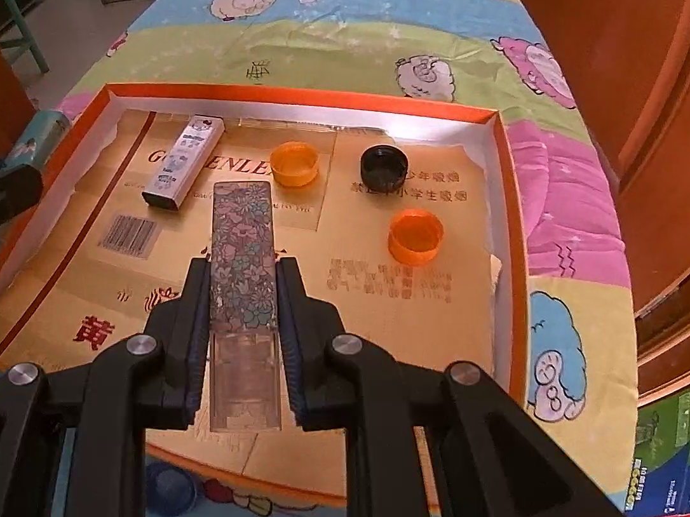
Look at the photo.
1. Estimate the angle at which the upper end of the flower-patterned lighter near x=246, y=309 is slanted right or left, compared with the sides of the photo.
0 deg.
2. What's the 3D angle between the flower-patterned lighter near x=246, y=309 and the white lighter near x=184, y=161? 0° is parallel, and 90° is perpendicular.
20 deg.
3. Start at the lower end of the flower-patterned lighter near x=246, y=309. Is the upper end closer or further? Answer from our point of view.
Further.
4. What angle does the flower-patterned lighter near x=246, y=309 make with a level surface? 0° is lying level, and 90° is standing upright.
10 deg.
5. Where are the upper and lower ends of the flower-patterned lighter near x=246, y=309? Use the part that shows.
x=245, y=181 and x=246, y=434
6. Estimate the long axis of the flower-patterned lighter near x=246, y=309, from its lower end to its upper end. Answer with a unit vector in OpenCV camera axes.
[-0.11, -0.95, 0.30]
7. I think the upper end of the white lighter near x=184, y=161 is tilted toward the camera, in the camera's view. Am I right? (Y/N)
N
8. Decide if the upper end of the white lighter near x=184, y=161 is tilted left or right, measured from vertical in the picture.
Right.
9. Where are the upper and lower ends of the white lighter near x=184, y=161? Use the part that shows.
x=212, y=112 and x=156, y=210
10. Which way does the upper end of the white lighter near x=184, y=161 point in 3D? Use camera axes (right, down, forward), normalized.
[0.19, -0.86, 0.47]
